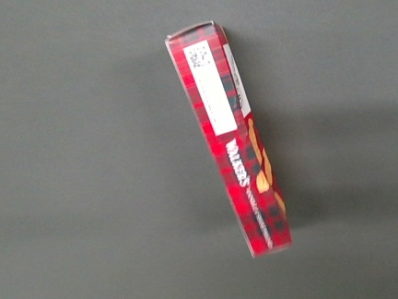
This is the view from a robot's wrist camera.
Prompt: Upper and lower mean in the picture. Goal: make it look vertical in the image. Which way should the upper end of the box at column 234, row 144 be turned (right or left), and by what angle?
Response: turn it right by 20 degrees

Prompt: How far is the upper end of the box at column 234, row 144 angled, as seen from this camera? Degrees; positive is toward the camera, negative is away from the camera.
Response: 16

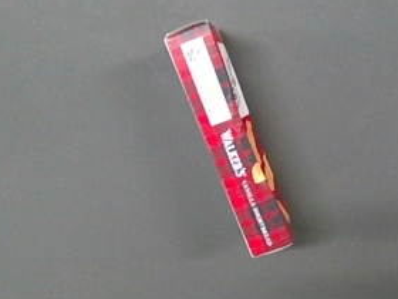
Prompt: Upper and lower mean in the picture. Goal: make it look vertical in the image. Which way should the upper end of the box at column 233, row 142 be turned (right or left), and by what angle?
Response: turn it right by 20 degrees

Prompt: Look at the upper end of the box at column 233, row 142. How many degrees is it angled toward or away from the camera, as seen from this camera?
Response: toward by 6 degrees

